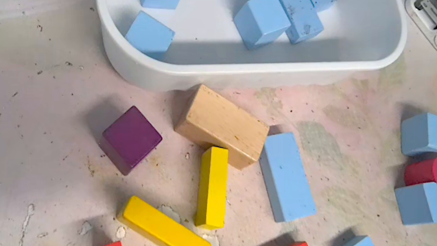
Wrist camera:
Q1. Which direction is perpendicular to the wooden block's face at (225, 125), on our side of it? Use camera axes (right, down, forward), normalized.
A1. [0.37, -0.29, -0.88]

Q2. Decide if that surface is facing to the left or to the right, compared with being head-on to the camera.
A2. To the right.

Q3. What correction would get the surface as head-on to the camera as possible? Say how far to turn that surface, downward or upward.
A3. Turn it downward by 18°.

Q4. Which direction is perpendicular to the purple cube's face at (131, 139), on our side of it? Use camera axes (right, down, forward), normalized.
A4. [0.34, -0.23, -0.91]

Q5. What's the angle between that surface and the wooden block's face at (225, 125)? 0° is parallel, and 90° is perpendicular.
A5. 4°.

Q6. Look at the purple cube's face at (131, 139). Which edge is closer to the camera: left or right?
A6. The left edge.

